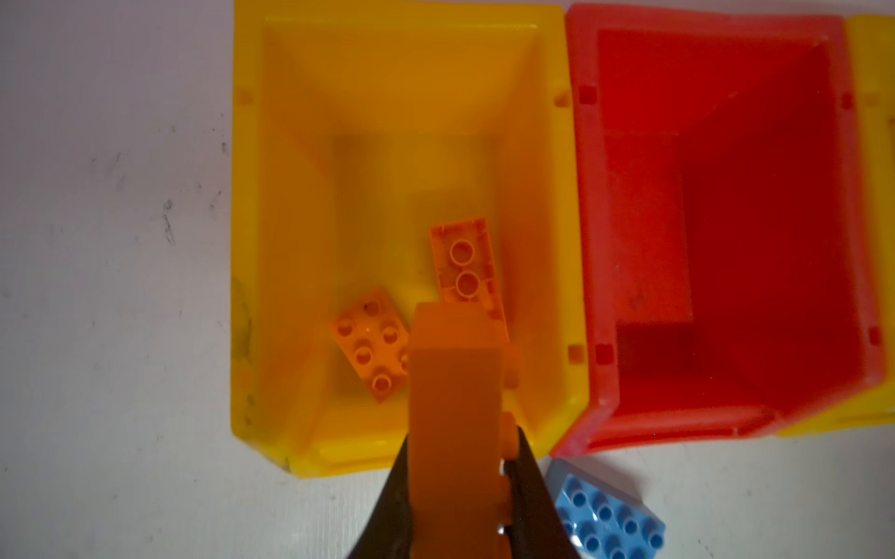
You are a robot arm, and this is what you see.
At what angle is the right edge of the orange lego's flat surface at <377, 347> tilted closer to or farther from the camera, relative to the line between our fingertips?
1 degree farther

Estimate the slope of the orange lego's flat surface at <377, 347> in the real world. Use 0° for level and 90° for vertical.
4 degrees

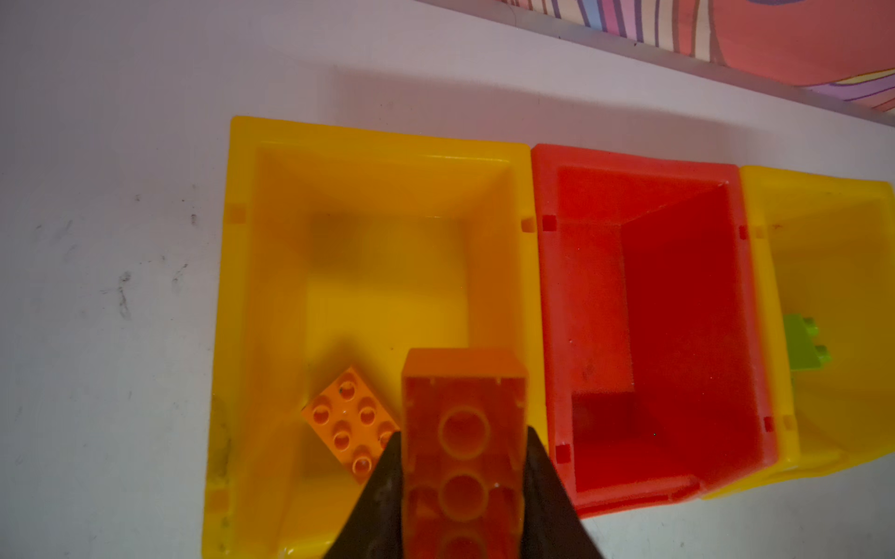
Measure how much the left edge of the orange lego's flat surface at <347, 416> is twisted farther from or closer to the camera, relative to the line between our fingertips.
8 degrees closer

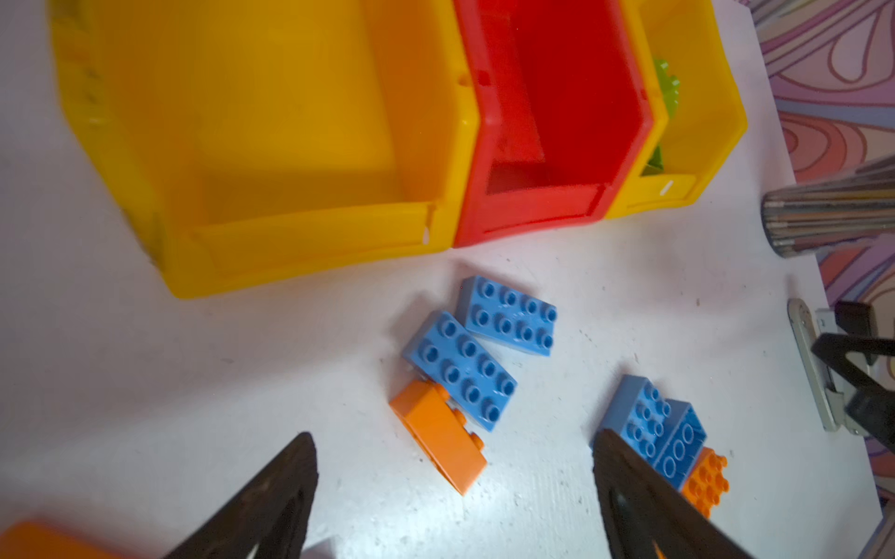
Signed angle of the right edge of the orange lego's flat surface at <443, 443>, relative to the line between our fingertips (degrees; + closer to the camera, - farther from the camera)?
-25

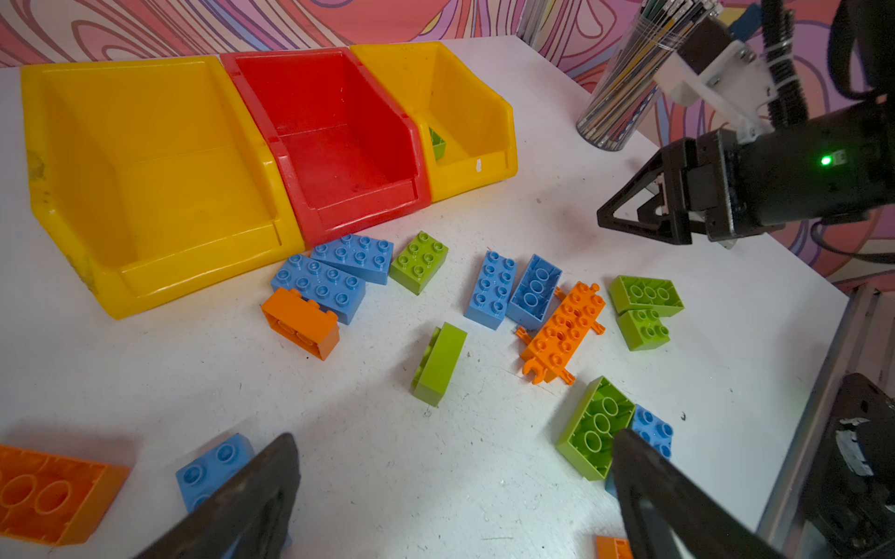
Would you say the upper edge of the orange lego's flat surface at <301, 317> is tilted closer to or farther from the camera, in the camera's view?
farther

